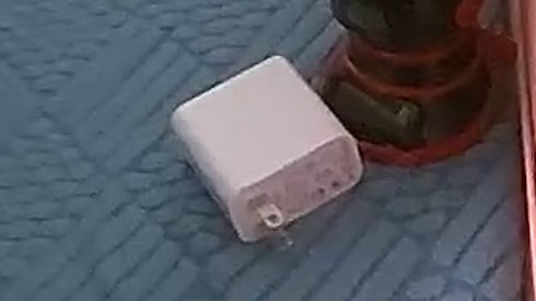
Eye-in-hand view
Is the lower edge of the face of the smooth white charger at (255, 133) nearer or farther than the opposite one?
Nearer.
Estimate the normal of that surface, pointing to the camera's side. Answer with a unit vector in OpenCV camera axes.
(-0.21, -0.66, -0.72)
